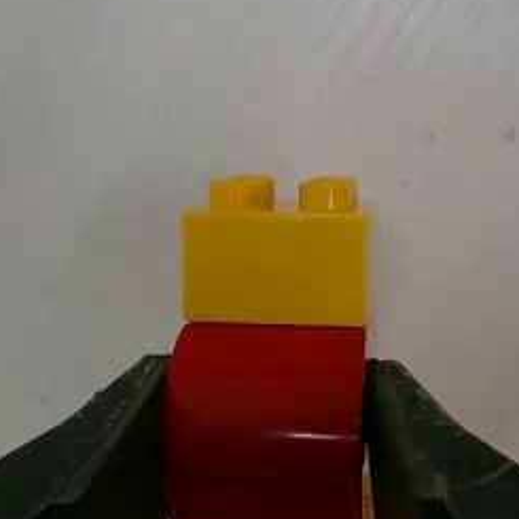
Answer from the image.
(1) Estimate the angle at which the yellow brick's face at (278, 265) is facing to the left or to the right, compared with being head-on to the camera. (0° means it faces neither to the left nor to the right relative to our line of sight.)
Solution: Left by 5 degrees
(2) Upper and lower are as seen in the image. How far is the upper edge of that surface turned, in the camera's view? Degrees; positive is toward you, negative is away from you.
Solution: 6
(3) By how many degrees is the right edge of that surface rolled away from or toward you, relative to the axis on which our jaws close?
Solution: Toward by 3 degrees
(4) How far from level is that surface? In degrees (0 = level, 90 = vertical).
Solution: 7 degrees
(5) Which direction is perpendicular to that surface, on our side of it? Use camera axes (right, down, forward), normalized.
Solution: x=-0.11, y=0.10, z=-0.99
